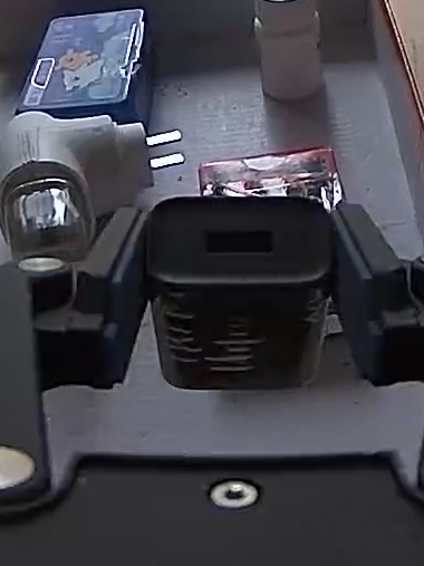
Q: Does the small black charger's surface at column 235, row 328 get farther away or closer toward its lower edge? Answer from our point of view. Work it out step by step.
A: Normal (right, down, forward): x=-0.02, y=0.61, z=-0.79
Result: Farther away
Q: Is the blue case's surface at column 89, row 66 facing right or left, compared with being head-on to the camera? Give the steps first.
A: Normal (right, down, forward): x=-0.16, y=-0.64, z=-0.75
Result: Left
